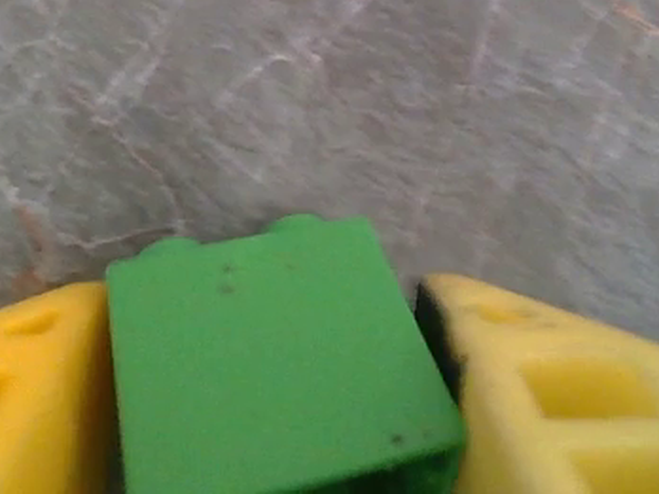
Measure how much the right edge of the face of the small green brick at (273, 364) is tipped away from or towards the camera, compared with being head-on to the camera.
away from the camera by 5 degrees
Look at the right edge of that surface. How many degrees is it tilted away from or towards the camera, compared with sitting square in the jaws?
away from the camera by 6 degrees
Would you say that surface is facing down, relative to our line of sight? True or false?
false
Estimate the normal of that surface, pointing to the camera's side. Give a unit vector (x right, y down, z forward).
[0.14, -0.53, -0.84]
